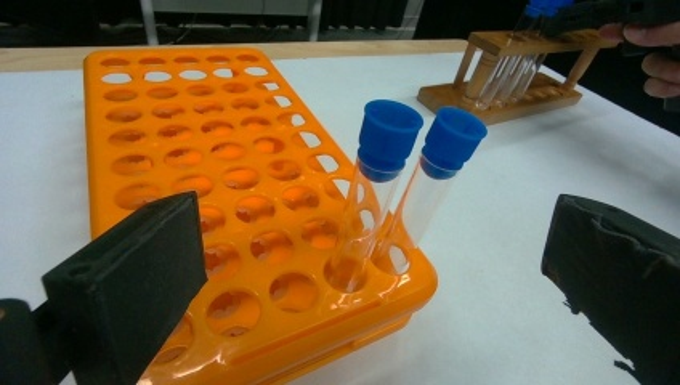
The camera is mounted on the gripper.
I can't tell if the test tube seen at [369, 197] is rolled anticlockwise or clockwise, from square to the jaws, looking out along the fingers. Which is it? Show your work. Ends: lower [342, 291]; upper [396, 102]
Axis, upper to lower (right, down, forward): x=-0.14, y=0.70, z=0.70
Fingers: x=0.00, y=-0.30, z=0.95
Result: clockwise
